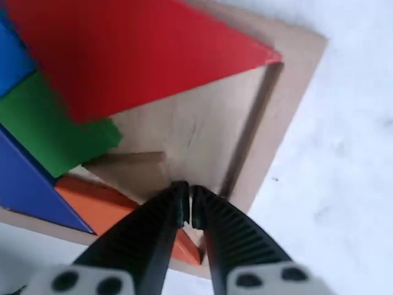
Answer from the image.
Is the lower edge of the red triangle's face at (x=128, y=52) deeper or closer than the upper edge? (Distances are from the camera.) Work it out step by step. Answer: Normal (right, down, forward): (-0.14, 0.50, -0.85)
Result: Deeper.
